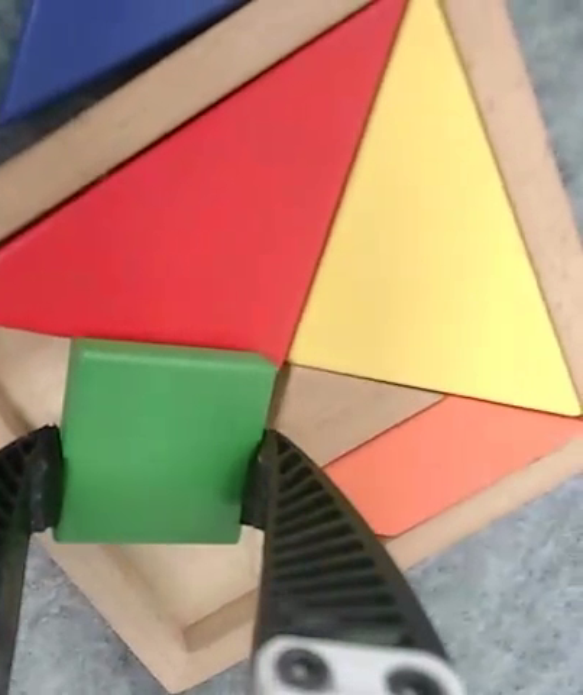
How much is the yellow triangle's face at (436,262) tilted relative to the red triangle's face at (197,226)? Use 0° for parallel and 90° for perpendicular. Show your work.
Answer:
Normal (right, down, forward): [0.36, 0.33, -0.87]
Other normal: [0.36, 0.33, -0.87]
Result: 0 deg
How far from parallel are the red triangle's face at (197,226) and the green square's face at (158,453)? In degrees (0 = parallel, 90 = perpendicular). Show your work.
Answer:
Normal (right, down, forward): [0.36, 0.33, -0.87]
Other normal: [0.36, 0.34, -0.87]
Result: 1 deg
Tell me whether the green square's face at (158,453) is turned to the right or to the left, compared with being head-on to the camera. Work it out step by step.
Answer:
Normal (right, down, forward): [0.36, 0.34, -0.87]
Result: to the right
